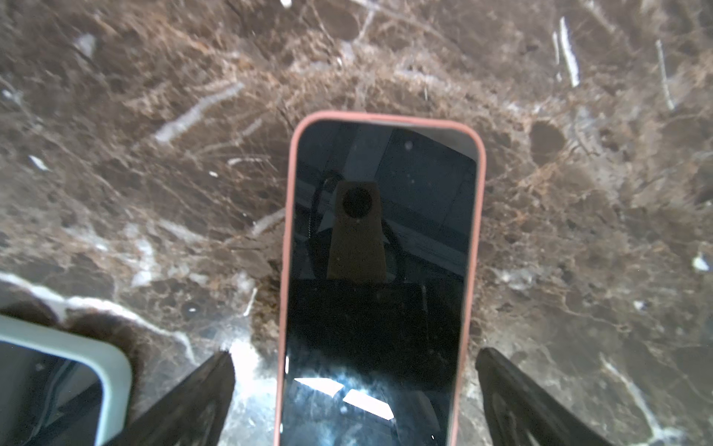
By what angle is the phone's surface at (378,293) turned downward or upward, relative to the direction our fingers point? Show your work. Normal (right, down, forward): (0.04, 0.08, -1.00)
Fingers: (0.00, -0.45, 0.89)
Result: 22 deg up
